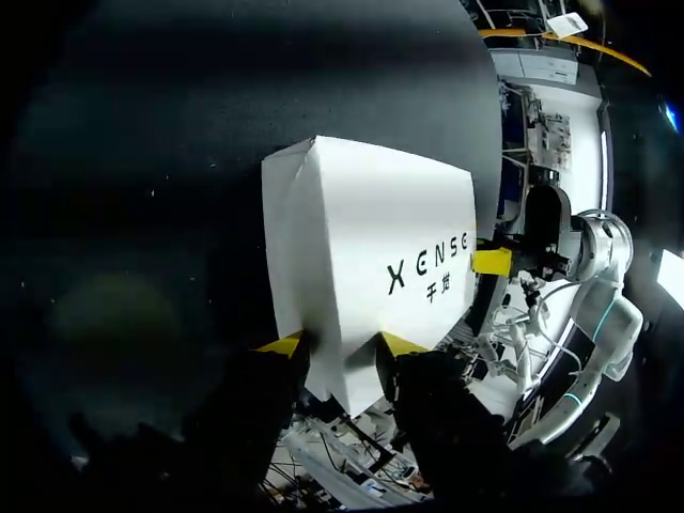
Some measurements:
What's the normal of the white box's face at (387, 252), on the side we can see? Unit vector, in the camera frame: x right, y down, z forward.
x=0.66, y=0.11, z=-0.74
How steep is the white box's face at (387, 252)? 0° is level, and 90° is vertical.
9 degrees
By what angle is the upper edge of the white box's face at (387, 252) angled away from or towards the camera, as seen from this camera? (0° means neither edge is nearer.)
towards by 10 degrees
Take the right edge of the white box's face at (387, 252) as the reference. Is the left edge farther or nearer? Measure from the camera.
nearer
